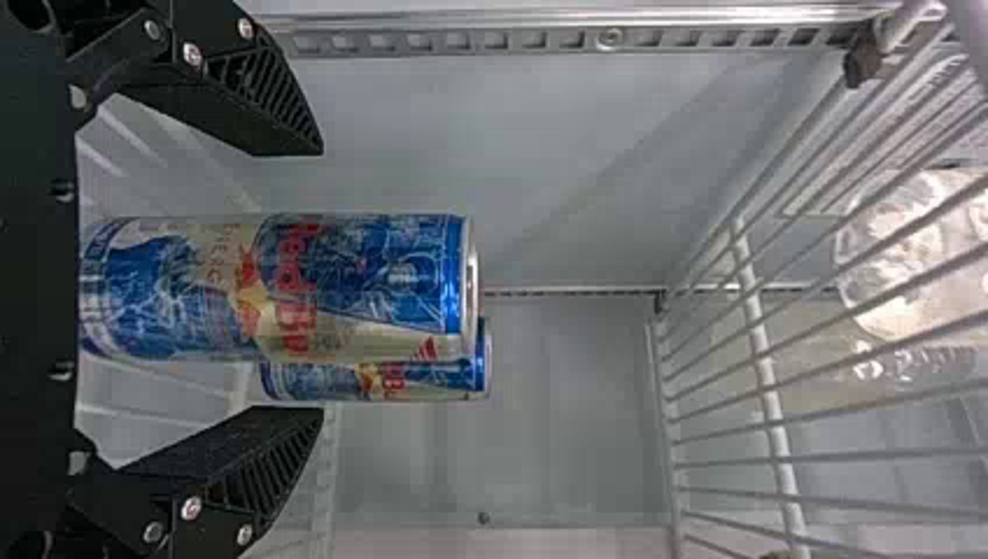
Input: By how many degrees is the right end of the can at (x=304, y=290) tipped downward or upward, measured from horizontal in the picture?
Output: 0°.
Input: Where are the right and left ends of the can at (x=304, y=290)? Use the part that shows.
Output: (x=479, y=289) and (x=79, y=291)
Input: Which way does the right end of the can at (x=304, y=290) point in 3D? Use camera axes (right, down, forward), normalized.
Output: x=1.00, y=-0.01, z=-0.03
